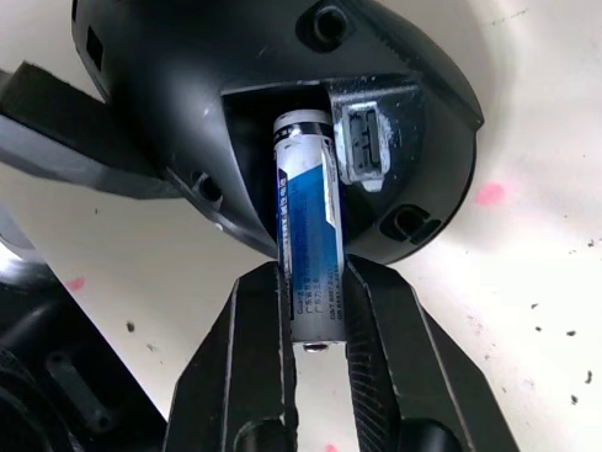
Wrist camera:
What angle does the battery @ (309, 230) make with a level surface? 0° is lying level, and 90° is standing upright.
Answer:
25 degrees
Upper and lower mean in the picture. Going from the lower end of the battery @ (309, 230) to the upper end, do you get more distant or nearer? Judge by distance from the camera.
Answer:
More distant
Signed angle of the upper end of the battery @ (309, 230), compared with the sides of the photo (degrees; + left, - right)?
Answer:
6
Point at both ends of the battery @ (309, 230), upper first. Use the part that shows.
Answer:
(296, 110) and (323, 350)
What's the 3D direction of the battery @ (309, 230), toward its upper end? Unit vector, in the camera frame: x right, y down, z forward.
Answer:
[-0.10, -0.95, 0.28]
